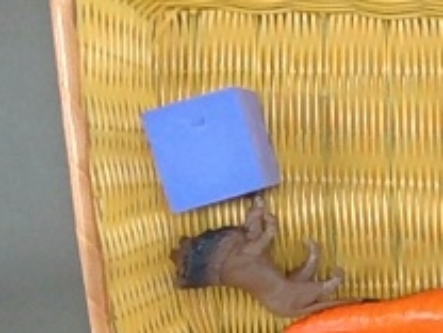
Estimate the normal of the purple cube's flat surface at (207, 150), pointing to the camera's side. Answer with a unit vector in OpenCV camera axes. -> (-0.25, -0.01, -0.97)
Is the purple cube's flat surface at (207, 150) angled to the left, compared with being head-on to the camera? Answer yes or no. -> yes
